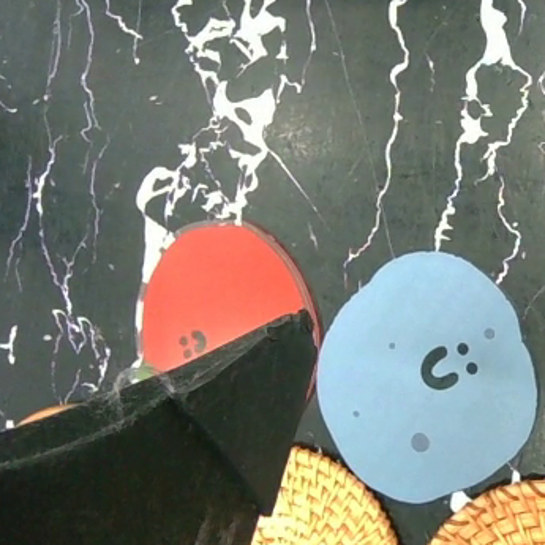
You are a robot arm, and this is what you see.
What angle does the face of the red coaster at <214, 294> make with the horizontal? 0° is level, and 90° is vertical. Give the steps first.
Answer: Normal (right, down, forward): x=-0.56, y=0.01, z=-0.83
Up: x=-0.56, y=0.02, z=-0.83
Result: 1 deg
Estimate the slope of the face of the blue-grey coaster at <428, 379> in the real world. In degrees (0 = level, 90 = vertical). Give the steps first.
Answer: Normal (right, down, forward): x=-0.56, y=0.01, z=-0.83
Up: x=-0.56, y=0.02, z=-0.83
Result: 0 deg
